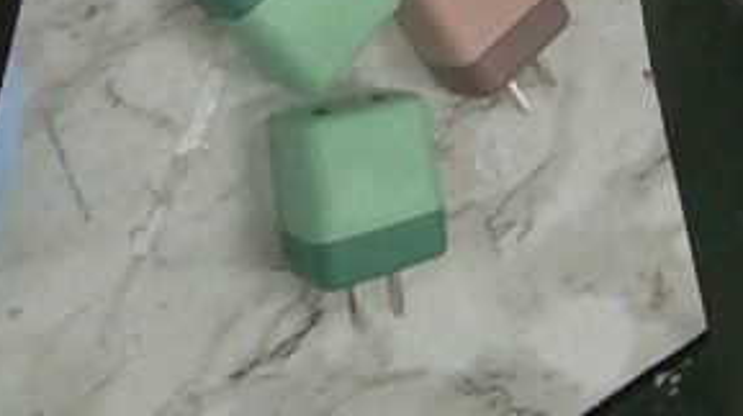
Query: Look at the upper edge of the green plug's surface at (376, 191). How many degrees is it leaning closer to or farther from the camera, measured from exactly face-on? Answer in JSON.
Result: {"direction": "closer", "degrees": 10}
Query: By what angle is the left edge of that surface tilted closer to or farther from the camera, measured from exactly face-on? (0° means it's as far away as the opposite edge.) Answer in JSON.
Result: {"direction": "closer", "degrees": 28}
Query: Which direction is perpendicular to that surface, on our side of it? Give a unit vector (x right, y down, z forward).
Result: (0.46, 0.16, -0.87)
